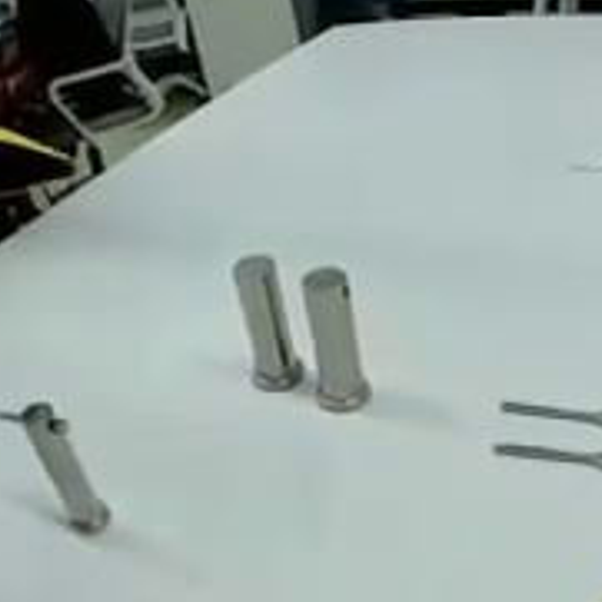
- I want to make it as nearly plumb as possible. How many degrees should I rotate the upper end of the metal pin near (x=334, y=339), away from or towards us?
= Turn it 1° towards us
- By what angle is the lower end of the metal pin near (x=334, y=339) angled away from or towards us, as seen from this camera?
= 34° away
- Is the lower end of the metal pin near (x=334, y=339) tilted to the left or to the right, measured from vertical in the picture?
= Right
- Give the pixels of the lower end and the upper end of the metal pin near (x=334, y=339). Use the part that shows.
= (x=345, y=411) and (x=322, y=267)
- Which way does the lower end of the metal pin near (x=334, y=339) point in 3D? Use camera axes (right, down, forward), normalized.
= [0.16, 0.85, 0.51]
